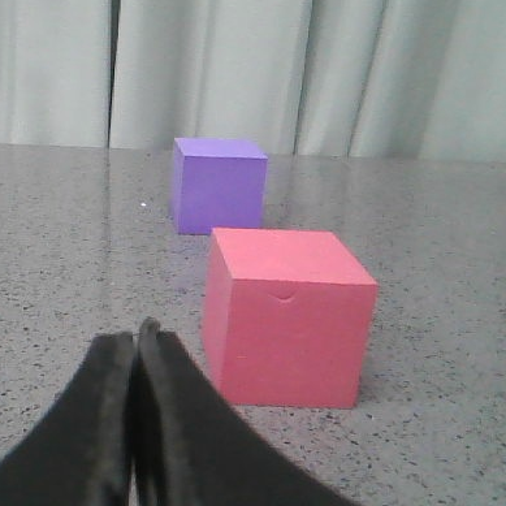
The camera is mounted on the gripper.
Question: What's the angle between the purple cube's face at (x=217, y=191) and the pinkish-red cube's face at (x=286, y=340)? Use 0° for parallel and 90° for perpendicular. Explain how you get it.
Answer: Normal (right, down, forward): [0.20, 0.39, -0.90]
Other normal: [0.15, 0.39, -0.91]
Result: 3 degrees

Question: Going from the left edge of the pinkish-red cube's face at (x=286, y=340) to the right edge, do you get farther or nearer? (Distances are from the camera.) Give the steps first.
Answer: Normal (right, down, forward): [0.15, 0.39, -0.91]
Result: farther

